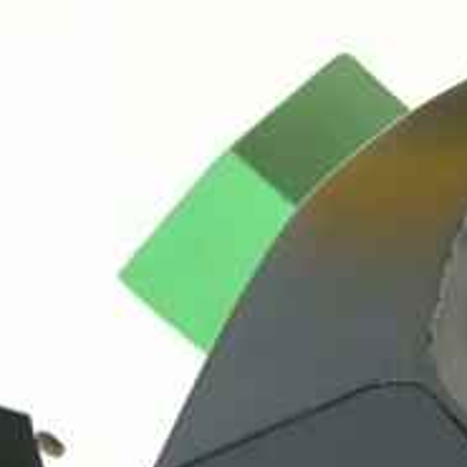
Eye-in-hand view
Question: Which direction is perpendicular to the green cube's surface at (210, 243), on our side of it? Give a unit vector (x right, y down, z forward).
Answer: [-0.51, 0.50, -0.70]

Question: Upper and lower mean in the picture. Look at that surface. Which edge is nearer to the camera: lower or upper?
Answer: upper

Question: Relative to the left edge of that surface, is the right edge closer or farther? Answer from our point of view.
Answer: closer

